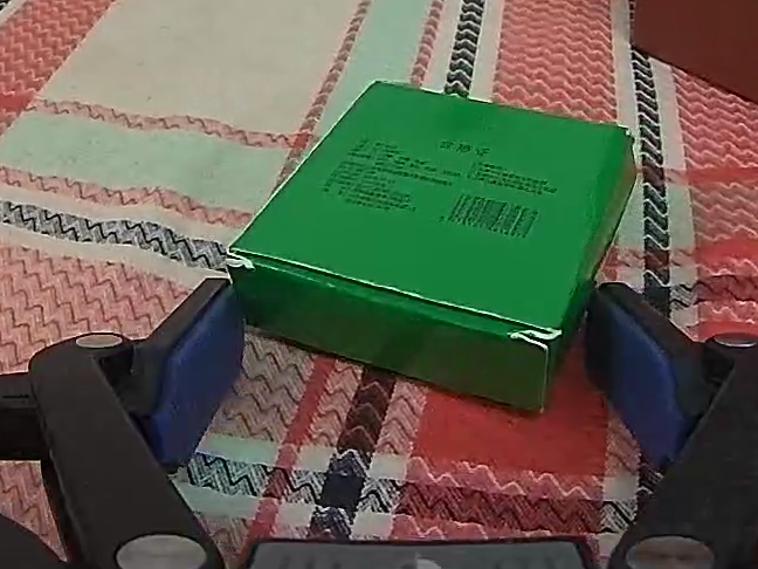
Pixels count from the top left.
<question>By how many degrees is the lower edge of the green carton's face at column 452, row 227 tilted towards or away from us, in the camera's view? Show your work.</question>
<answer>Normal (right, down, forward): [-0.06, -0.66, -0.75]
Result: Towards us by 45 deg.</answer>
